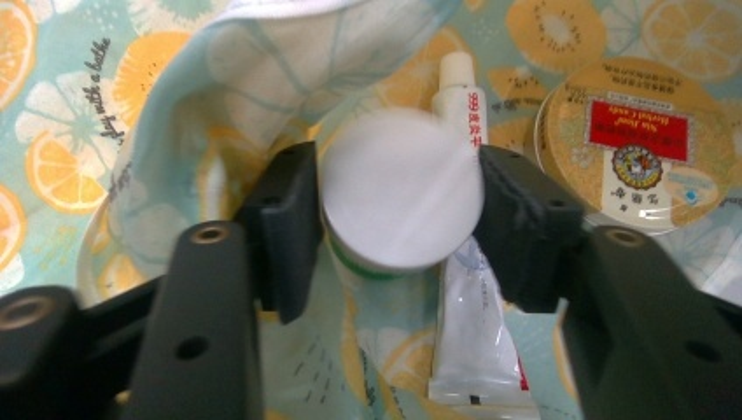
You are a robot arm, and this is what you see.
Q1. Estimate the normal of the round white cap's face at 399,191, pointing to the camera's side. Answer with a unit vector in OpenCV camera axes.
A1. (0.10, -0.31, -0.95)

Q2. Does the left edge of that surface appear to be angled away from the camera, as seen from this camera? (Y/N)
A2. N

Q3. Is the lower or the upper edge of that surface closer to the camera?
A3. lower

